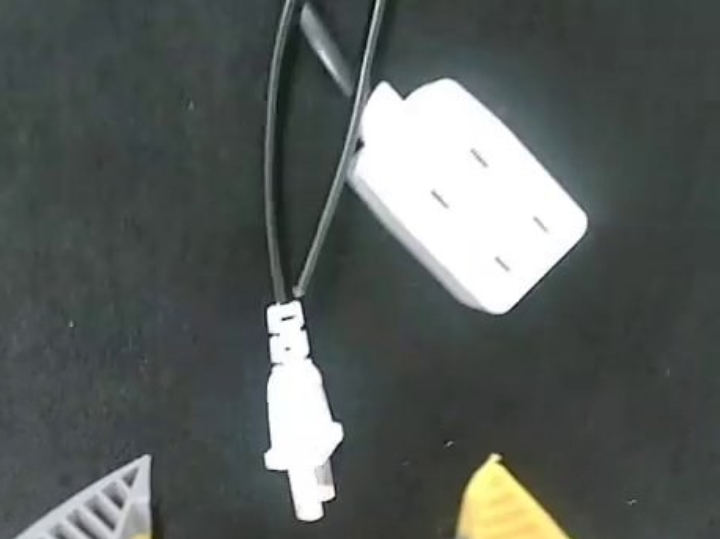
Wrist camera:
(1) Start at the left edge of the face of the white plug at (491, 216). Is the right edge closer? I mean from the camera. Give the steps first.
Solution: Normal (right, down, forward): [0.23, 0.11, -0.97]
Result: no
